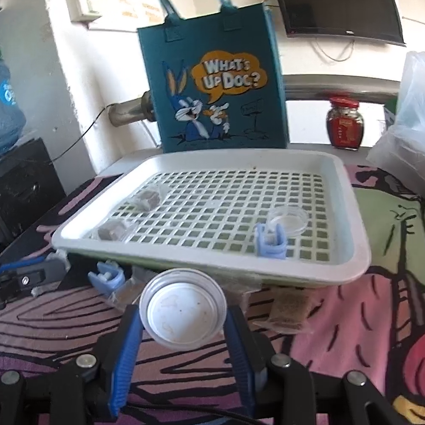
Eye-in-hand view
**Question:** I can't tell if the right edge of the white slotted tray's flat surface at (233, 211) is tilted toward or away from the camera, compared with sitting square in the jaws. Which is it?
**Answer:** Toward the camera.

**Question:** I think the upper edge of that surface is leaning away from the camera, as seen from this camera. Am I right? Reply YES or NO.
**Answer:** YES

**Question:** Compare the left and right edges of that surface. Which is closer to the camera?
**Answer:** The right edge.

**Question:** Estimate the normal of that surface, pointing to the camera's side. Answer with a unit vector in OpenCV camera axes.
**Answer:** x=-0.15, y=-0.85, z=-0.50

